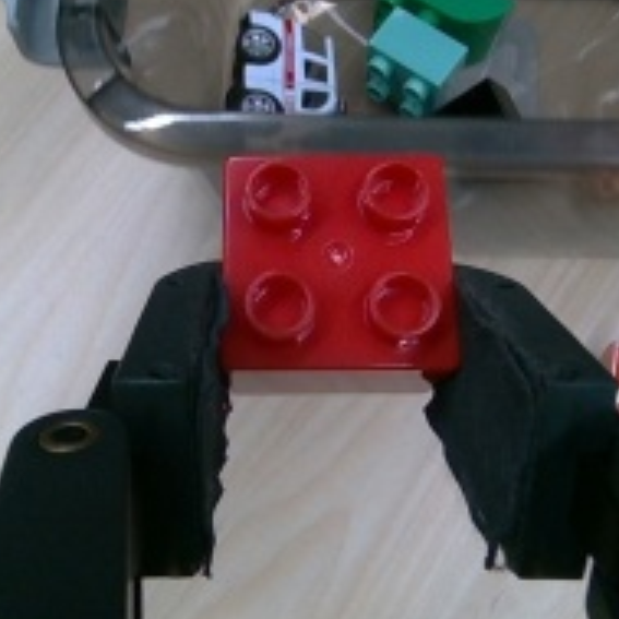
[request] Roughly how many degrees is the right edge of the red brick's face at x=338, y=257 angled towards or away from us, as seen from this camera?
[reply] 6 degrees away
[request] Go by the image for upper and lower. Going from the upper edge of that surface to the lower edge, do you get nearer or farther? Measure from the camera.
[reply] Nearer
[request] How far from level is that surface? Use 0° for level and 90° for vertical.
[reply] 6 degrees
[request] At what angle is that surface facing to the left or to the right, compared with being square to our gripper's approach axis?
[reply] 0 degrees
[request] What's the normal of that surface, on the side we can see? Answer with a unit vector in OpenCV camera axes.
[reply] x=0.05, y=-0.29, z=-0.96
